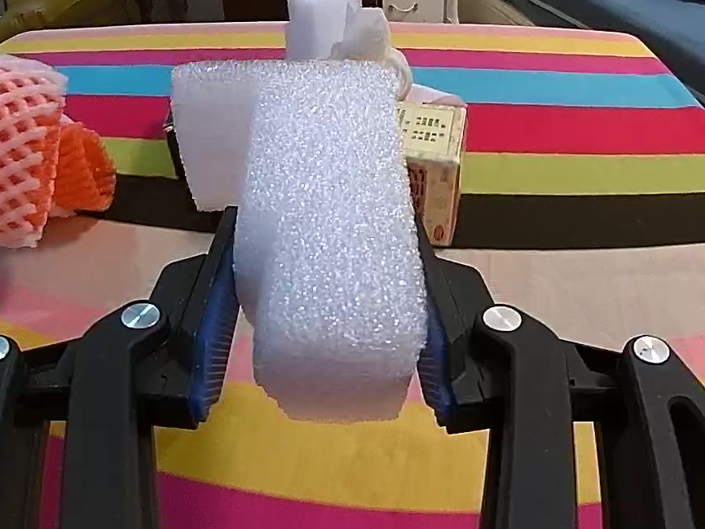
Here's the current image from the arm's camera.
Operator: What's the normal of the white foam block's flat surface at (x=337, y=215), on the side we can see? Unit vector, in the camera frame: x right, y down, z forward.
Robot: (0.00, -0.53, -0.85)
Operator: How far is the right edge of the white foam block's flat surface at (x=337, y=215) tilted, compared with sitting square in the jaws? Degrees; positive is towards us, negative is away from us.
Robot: 3
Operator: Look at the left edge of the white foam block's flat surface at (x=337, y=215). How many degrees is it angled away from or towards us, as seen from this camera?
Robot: Away by 2 degrees
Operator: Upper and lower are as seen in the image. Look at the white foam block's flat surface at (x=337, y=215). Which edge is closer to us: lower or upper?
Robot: Lower
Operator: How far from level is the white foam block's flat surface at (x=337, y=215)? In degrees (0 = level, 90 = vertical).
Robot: 12 degrees
